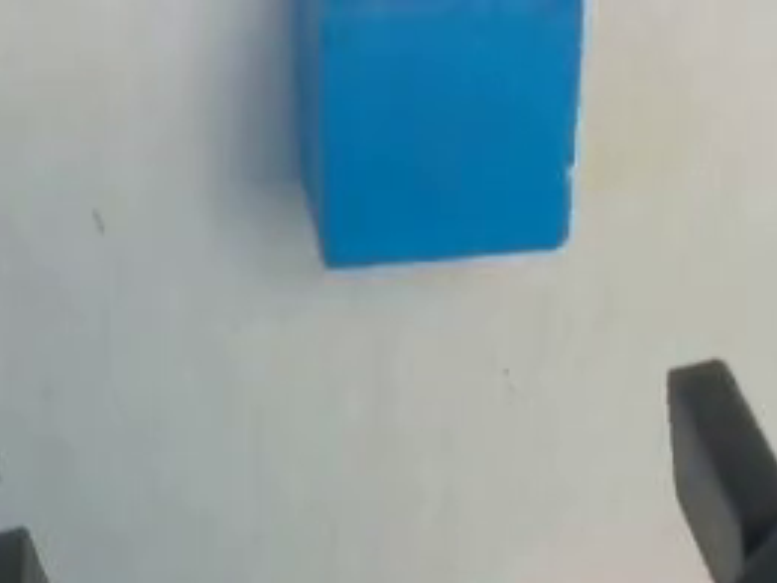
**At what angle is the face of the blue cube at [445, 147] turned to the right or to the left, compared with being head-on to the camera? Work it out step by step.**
Normal (right, down, forward): (0.11, 0.42, -0.90)
Result: to the right by 8 deg

